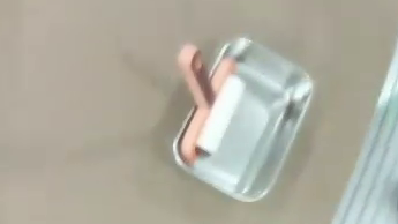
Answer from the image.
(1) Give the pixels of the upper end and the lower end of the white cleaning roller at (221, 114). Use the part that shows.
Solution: (239, 77) and (203, 152)
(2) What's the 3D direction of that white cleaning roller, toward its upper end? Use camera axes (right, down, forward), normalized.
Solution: [0.41, -0.85, 0.34]
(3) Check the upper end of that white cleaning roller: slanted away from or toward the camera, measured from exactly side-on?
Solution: away
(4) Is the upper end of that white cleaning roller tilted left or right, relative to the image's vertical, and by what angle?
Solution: right by 25 degrees
